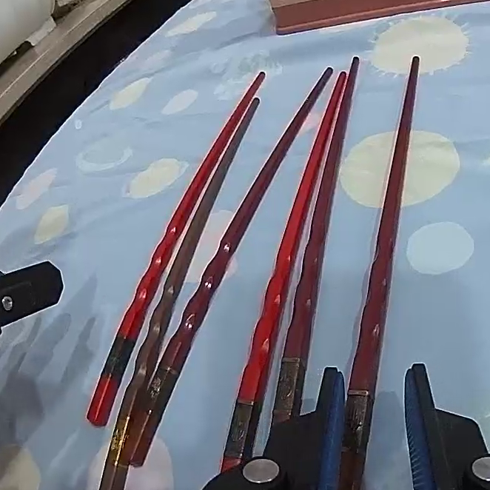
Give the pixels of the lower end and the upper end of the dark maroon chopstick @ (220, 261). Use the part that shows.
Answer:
(130, 464) and (331, 68)
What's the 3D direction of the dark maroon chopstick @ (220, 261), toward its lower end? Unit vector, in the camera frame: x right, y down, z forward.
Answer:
[-0.40, 0.79, -0.47]
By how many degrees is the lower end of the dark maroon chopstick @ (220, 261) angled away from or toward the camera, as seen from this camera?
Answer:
toward by 32°
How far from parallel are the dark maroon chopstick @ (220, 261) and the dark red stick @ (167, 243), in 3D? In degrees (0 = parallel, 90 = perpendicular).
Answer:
7°
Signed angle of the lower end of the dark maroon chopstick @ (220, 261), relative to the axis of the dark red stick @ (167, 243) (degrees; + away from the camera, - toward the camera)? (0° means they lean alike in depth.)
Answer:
5
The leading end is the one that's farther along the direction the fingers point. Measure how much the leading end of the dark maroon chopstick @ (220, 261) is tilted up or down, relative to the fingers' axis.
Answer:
up by 42°
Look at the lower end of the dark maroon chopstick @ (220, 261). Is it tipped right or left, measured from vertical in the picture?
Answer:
left
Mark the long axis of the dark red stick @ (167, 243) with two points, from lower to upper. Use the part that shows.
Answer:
(94, 425) and (263, 72)
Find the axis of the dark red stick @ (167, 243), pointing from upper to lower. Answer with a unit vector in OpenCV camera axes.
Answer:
[-0.31, 0.78, -0.54]
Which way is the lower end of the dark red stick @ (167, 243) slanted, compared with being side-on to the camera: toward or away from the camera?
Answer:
toward
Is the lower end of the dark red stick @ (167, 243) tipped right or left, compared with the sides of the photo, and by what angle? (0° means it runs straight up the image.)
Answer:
left by 26°
